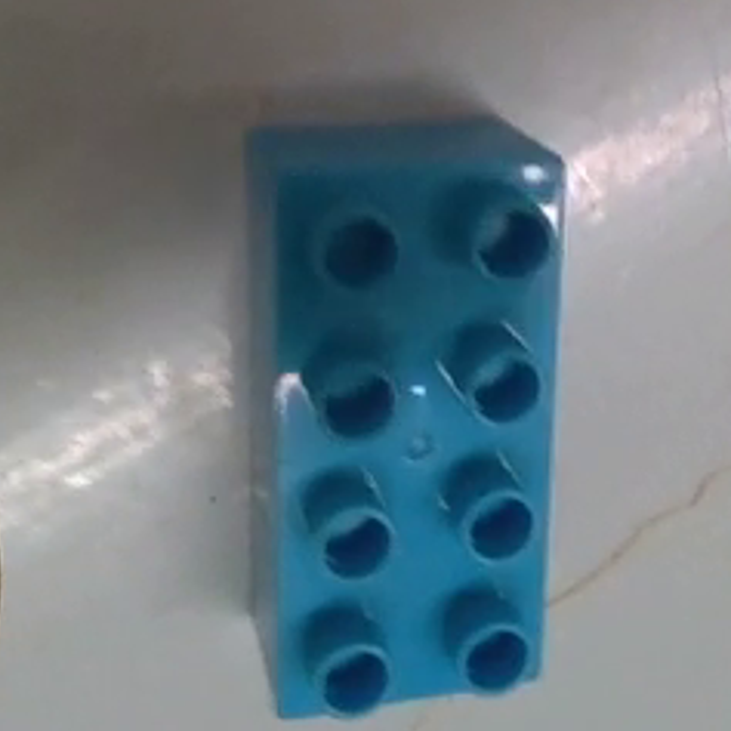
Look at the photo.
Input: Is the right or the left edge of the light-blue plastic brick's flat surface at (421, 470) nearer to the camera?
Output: The left edge.
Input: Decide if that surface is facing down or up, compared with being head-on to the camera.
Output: Down.
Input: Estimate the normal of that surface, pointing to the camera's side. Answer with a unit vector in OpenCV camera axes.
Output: [0.21, 0.40, -0.89]
